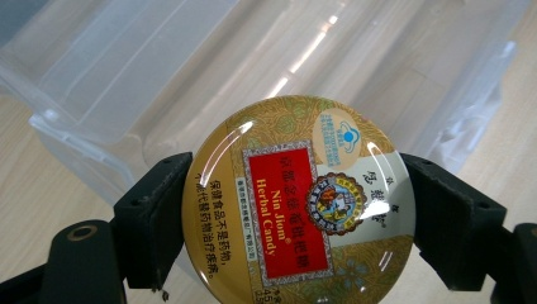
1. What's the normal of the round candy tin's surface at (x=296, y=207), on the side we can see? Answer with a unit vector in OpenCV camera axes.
(0.00, -0.10, -0.99)
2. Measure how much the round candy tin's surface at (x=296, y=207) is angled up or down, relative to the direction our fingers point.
23° up.
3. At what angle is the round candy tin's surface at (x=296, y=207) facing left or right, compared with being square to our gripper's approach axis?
0°.
